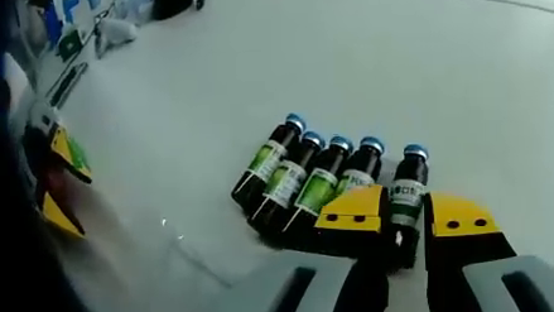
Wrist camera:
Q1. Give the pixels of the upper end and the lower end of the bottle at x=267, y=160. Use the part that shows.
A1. x=299, y=116 and x=238, y=205

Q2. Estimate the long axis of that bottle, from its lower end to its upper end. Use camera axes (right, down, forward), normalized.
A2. [0.54, -0.76, 0.36]

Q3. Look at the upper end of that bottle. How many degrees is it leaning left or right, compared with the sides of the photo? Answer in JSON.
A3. {"direction": "right", "degrees": 34}

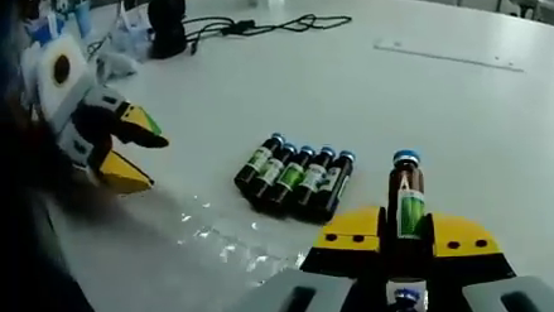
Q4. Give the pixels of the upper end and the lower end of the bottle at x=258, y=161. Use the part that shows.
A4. x=280, y=134 and x=236, y=188

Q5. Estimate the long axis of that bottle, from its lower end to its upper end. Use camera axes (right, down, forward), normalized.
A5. [0.54, -0.65, 0.54]

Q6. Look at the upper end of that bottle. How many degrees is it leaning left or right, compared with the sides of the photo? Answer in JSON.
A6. {"direction": "right", "degrees": 39}

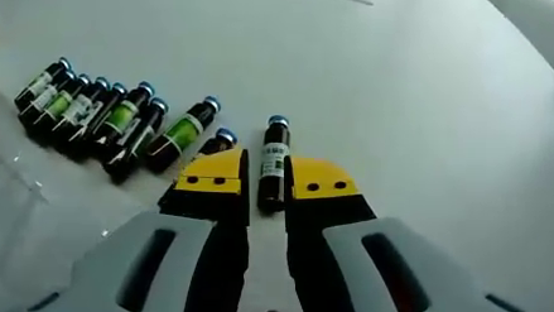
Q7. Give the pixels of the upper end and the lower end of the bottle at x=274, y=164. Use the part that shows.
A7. x=279, y=115 and x=269, y=213

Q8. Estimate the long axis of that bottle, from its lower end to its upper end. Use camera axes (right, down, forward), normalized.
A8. [0.08, -0.86, 0.50]

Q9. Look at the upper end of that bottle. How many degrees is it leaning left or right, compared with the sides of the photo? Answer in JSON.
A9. {"direction": "right", "degrees": 6}

